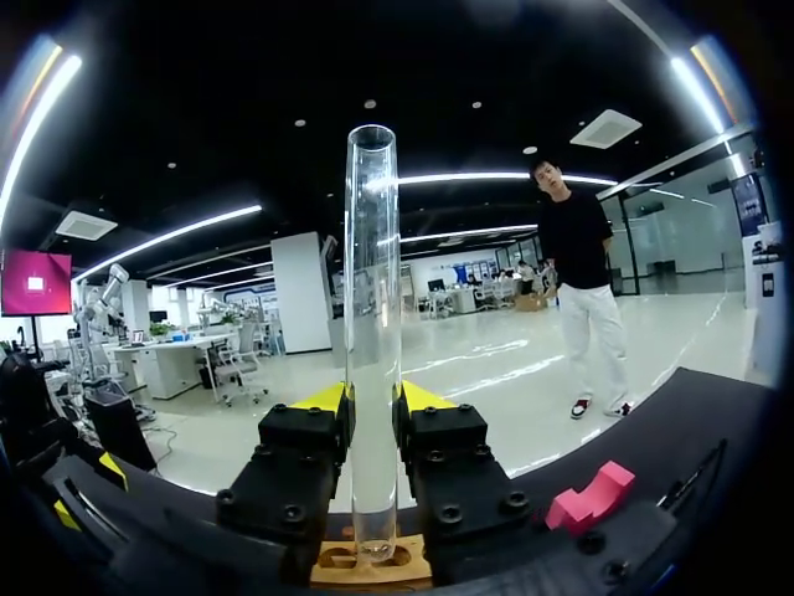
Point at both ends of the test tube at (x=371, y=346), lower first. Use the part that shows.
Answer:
(x=373, y=561) and (x=374, y=124)
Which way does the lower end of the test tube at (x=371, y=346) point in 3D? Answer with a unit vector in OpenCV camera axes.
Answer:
x=0.00, y=1.00, z=-0.08
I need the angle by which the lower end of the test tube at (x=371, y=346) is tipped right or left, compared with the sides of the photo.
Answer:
0°
